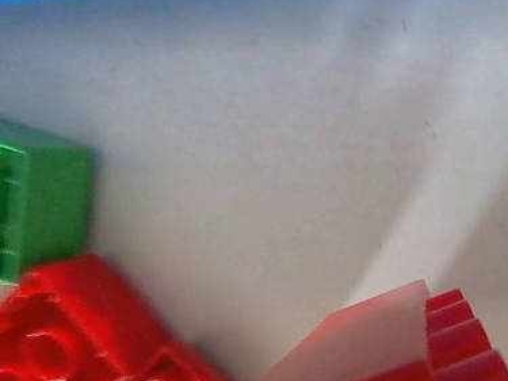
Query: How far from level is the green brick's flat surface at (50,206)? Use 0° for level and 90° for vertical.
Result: 90 deg
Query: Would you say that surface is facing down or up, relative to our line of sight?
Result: down
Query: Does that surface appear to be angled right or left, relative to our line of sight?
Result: right
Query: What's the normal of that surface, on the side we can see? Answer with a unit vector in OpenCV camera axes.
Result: x=0.89, y=0.20, z=-0.40
